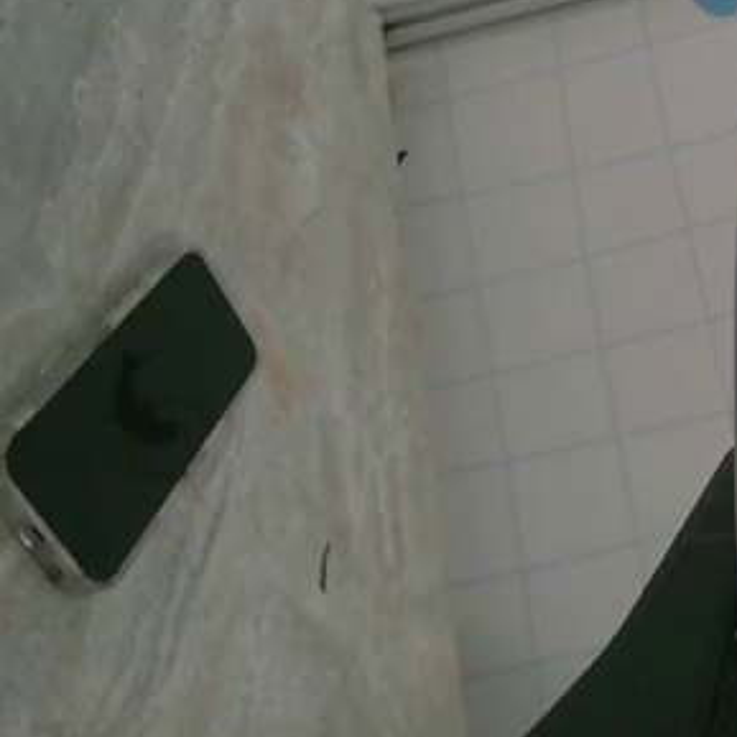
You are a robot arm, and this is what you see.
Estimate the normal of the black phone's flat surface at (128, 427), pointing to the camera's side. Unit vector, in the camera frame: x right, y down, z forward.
[0.87, -0.20, -0.46]
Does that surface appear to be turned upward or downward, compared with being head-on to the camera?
up
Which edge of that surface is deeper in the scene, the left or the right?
right
